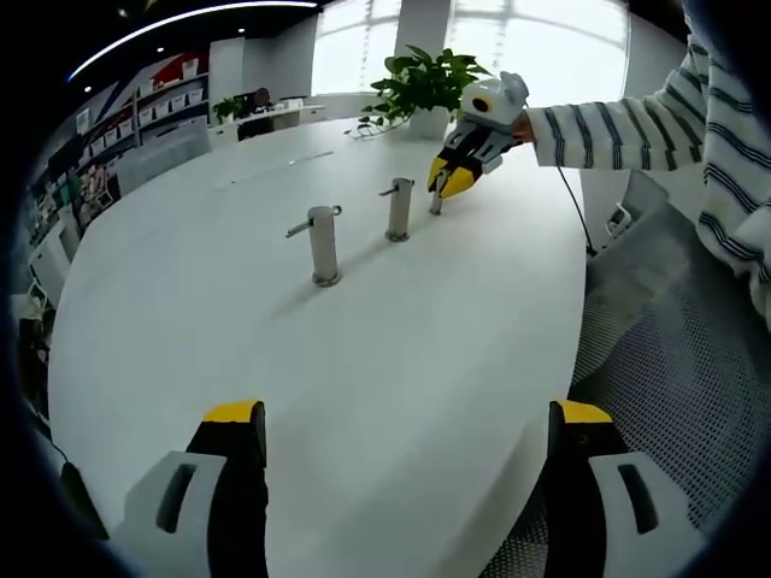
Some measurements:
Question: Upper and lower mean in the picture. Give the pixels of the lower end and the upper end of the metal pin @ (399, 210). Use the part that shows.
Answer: (397, 241) and (402, 178)

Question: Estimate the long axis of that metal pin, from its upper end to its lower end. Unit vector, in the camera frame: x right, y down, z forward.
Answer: x=-0.03, y=0.72, z=0.70

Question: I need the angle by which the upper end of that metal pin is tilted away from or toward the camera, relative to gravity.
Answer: 0°

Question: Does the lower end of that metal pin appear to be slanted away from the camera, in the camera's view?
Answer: Yes

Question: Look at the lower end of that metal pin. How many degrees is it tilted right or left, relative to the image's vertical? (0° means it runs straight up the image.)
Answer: Left by 4°

